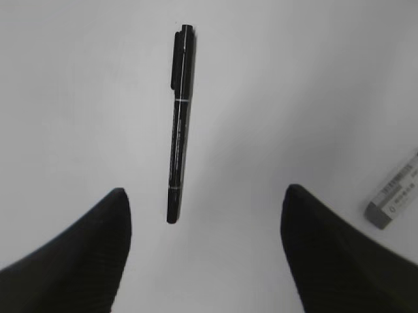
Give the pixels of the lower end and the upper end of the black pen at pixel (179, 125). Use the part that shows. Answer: (172, 223) and (186, 24)
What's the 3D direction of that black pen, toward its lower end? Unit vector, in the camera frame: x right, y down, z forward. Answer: [-0.08, 0.97, 0.21]
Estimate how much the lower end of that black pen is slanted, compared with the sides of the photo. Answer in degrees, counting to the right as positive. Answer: -4
